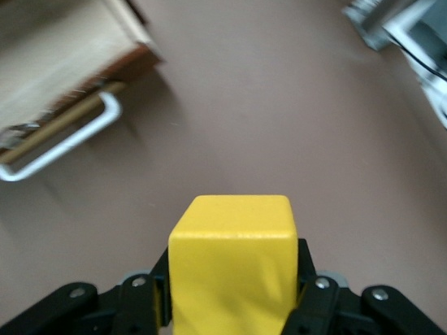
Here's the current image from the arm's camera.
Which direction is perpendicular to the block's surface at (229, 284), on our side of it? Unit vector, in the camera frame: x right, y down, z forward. [-0.12, 0.18, -0.98]
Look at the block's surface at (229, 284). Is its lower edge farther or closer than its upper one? Farther
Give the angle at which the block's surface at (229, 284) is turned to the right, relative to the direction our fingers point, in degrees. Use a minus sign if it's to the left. -1
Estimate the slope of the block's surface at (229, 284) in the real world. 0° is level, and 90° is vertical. 8 deg
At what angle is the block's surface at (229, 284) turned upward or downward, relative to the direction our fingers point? Up by 1 deg
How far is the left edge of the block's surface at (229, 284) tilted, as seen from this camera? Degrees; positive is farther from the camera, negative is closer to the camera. 6
